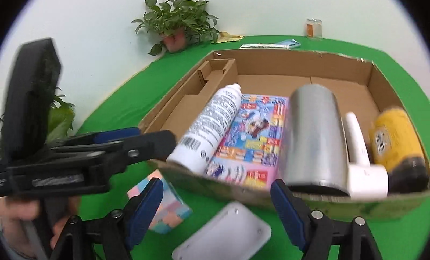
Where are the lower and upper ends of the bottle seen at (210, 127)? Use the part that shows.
(182, 171) and (237, 83)

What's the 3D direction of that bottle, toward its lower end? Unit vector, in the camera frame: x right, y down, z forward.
x=-0.43, y=0.72, z=-0.54

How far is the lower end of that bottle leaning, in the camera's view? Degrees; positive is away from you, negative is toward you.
-36

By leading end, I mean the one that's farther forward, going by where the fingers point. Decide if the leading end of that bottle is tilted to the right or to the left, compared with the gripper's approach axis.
right

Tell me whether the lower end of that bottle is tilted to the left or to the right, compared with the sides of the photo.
left

